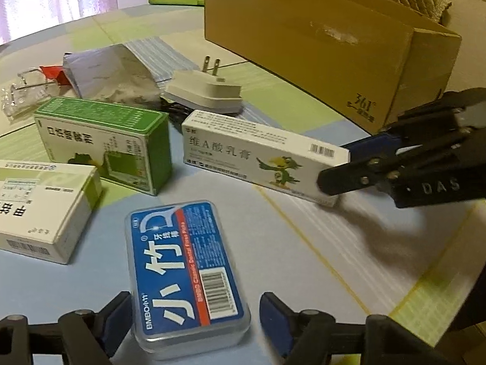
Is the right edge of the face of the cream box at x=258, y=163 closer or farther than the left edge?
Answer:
closer
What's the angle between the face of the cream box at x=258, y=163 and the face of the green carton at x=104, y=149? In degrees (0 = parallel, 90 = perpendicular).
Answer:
1 degree
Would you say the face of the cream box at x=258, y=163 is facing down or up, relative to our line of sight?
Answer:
down
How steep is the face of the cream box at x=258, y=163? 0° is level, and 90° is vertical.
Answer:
87 degrees
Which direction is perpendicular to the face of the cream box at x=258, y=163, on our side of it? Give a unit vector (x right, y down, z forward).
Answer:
(-0.29, 0.61, -0.74)
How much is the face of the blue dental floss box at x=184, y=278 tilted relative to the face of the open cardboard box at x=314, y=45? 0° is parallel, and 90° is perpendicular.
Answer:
84 degrees
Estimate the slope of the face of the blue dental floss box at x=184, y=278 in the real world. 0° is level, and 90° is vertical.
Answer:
5 degrees
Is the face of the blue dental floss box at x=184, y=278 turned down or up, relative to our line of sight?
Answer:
up
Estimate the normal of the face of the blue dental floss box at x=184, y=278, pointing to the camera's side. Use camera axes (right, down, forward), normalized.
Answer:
(0.13, -0.76, -0.63)
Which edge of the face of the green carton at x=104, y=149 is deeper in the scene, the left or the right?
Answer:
left
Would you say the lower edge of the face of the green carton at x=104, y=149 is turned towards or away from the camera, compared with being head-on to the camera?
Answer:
away
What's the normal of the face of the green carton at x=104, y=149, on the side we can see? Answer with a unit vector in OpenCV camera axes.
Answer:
(-0.30, 0.61, -0.73)
